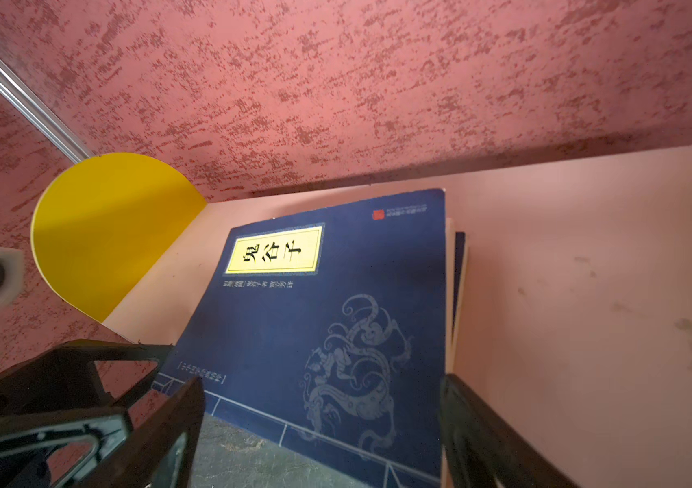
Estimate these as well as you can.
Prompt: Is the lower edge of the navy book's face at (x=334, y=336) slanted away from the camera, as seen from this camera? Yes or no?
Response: No.

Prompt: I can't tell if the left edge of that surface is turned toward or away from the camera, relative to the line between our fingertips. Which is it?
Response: Away.

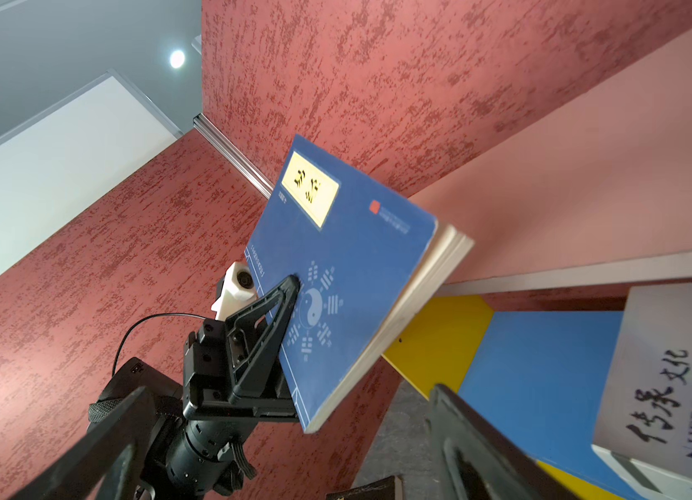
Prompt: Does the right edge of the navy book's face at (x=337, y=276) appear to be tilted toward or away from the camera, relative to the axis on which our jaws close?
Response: Toward.

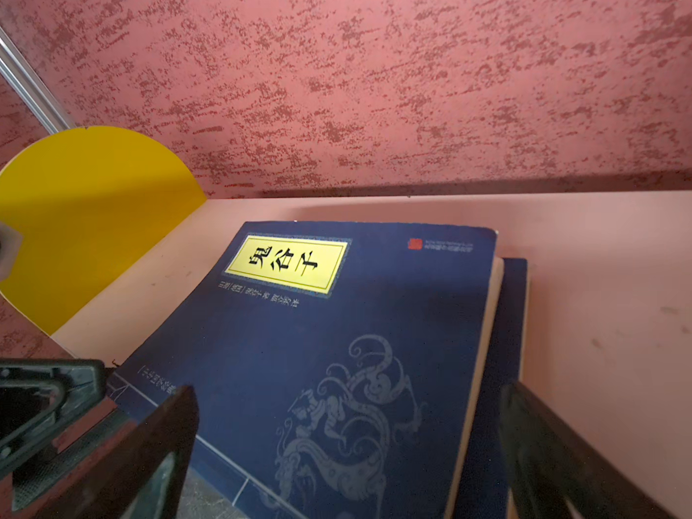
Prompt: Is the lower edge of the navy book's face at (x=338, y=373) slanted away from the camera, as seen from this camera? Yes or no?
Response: No.

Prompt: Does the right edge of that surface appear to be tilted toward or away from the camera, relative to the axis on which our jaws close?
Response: Toward.

